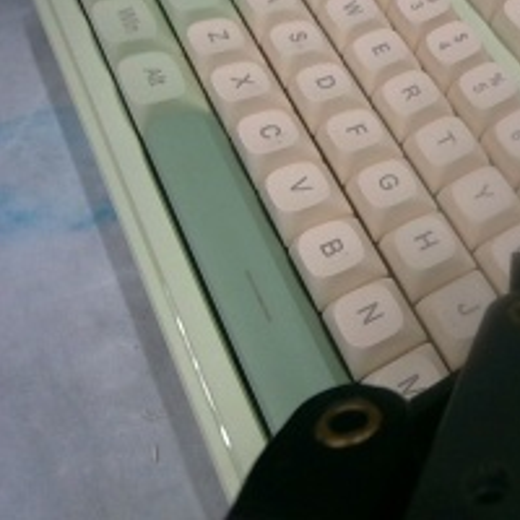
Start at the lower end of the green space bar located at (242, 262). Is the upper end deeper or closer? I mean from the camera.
Deeper.

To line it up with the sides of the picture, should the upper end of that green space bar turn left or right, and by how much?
Turn it right by 26 degrees.

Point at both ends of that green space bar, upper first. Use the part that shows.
(164, 105) and (315, 409)

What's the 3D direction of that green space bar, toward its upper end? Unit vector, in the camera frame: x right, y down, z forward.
[-0.37, -0.77, 0.52]

